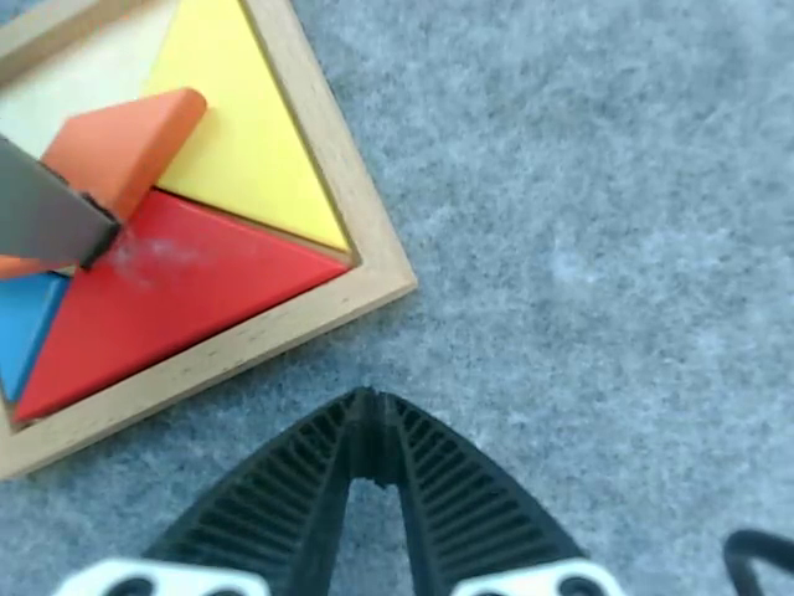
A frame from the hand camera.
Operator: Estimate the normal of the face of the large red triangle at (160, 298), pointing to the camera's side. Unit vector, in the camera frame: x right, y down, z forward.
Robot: [-0.17, -0.11, -0.98]
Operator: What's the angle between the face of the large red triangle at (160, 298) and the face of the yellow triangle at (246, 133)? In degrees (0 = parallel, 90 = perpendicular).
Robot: 1 degree
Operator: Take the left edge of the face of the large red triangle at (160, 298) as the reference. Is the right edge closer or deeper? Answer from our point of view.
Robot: Closer
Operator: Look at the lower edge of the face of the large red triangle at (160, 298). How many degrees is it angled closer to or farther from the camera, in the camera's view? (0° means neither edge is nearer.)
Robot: Closer to the camera by 8 degrees
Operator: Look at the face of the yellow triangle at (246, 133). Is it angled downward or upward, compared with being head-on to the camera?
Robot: Upward
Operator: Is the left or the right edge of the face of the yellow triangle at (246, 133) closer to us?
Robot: The right edge
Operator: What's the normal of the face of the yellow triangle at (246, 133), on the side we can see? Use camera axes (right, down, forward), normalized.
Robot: [-0.17, -0.13, -0.98]
